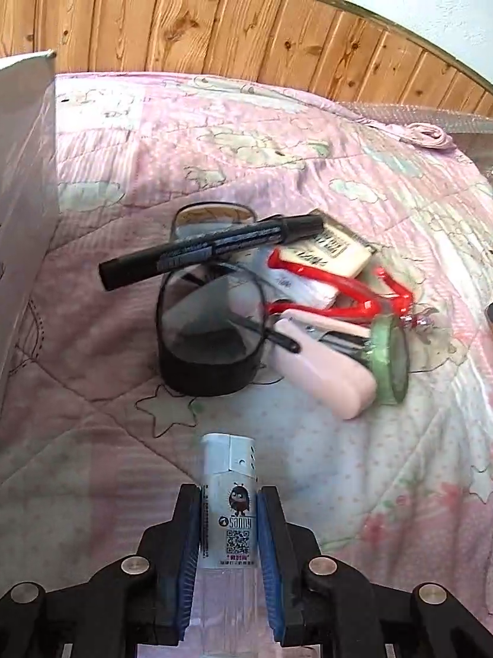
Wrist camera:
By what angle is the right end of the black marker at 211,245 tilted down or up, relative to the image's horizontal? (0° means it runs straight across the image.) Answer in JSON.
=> {"direction": "up", "degrees": 15}
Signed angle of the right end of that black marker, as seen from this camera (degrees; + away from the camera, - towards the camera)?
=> 34
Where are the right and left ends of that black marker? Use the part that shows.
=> 323,222 and 101,279
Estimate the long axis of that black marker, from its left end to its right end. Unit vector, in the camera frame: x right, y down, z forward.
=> x=0.79, y=-0.33, z=0.52
